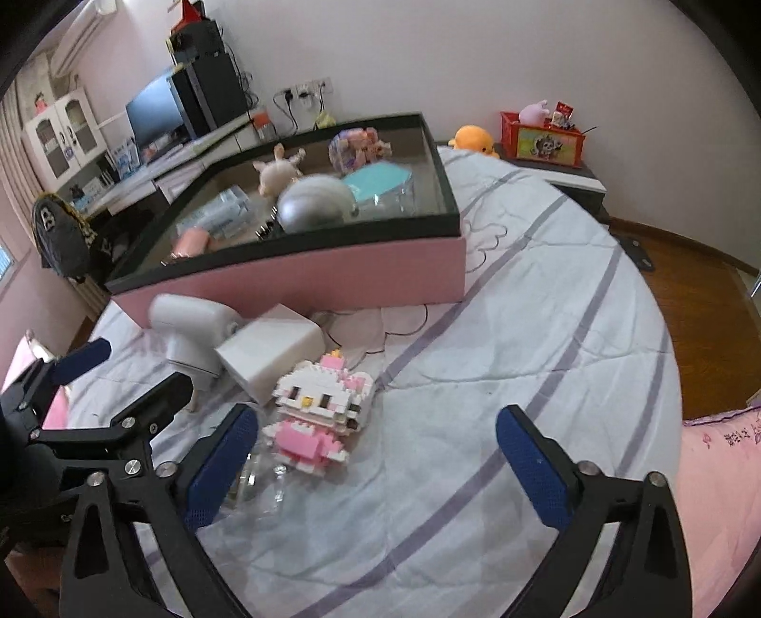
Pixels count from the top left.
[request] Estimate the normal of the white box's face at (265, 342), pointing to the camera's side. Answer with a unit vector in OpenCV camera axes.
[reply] (-0.03, -0.78, -0.62)
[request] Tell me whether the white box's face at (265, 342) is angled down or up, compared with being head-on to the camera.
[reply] up
